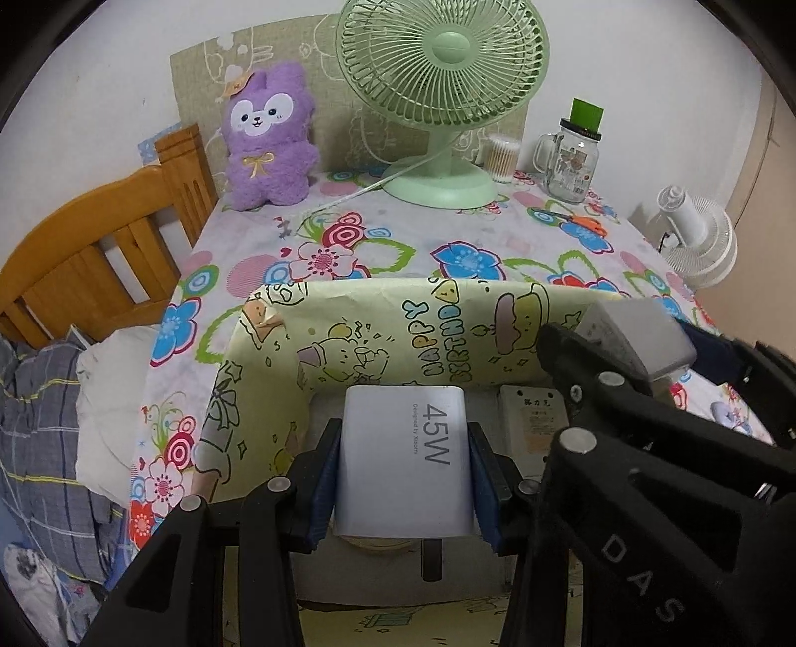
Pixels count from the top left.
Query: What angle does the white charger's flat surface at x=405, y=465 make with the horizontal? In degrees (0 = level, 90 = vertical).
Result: 2°
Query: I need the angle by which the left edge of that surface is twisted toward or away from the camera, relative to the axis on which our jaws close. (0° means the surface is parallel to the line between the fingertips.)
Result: Away from the camera by 1°
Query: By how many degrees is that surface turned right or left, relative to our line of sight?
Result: 0°
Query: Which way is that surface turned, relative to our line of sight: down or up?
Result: Up
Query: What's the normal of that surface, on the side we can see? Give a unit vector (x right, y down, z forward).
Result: x=-0.02, y=-0.65, z=-0.76
